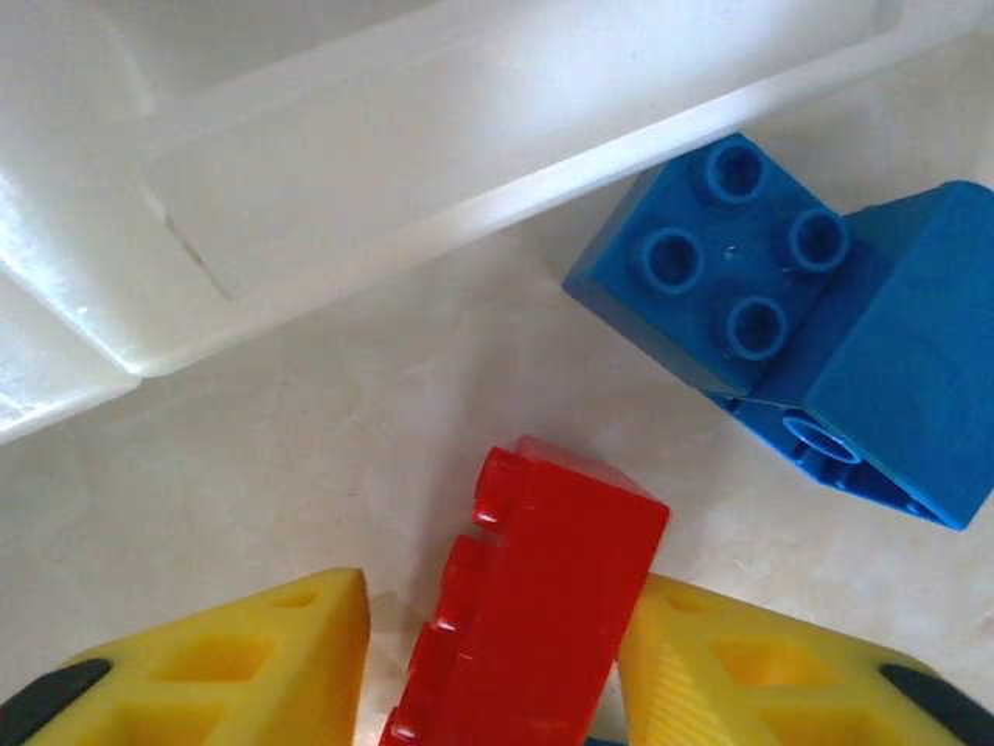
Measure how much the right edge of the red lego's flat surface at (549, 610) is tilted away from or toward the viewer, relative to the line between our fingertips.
away by 3°
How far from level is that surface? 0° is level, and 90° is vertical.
4°
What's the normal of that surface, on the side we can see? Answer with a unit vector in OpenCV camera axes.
(0.07, 0.04, -1.00)
